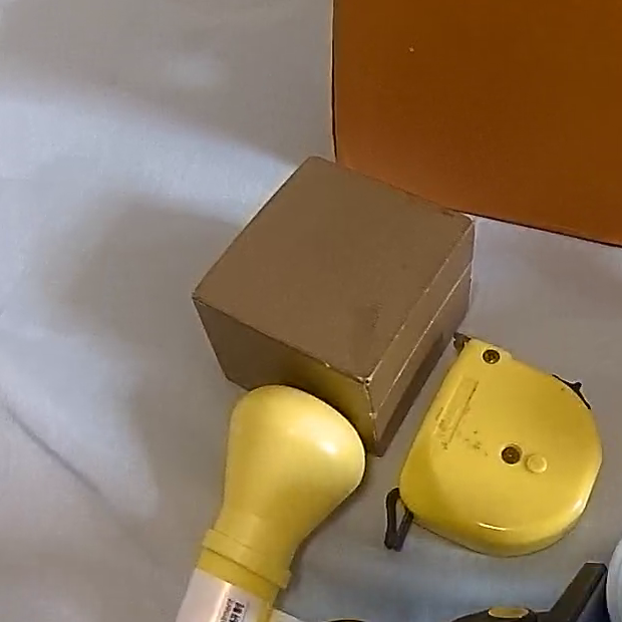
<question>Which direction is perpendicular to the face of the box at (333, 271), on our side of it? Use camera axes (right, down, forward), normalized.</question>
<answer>(-0.14, -0.56, -0.81)</answer>
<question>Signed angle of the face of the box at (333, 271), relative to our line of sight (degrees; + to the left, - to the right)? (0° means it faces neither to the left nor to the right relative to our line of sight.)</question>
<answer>8</answer>
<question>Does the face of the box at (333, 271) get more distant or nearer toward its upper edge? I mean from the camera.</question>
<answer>more distant</answer>
